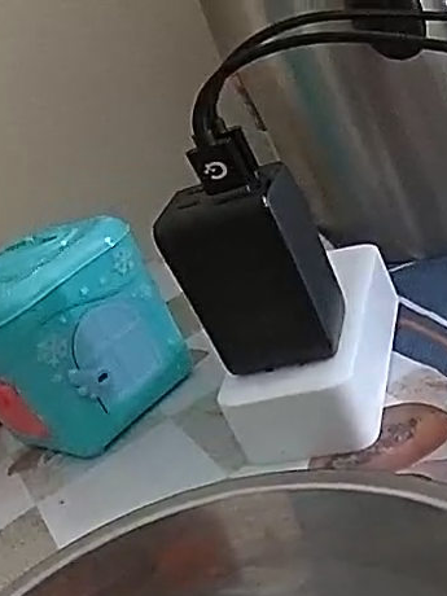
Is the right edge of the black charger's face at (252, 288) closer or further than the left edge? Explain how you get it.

Normal (right, down, forward): (-0.15, 0.50, -0.85)
Result: Closer

